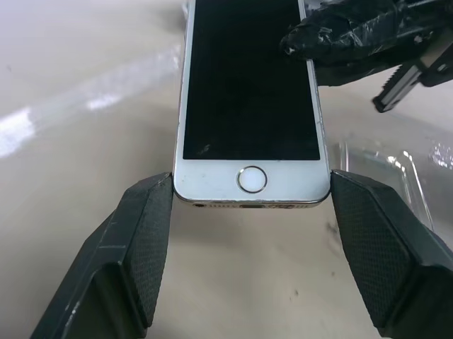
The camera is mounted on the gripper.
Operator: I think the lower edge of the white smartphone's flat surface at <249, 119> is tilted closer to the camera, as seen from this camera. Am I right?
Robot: Yes
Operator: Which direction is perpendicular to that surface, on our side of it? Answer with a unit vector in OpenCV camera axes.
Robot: [-0.05, -0.34, -0.94]
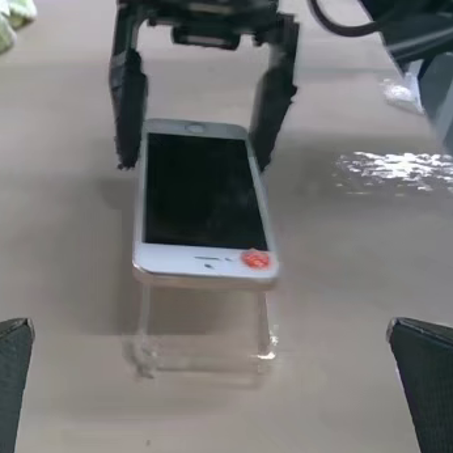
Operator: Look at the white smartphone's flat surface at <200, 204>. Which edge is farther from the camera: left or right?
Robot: Right
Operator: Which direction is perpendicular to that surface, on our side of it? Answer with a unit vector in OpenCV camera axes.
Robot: [0.13, -0.75, -0.64]
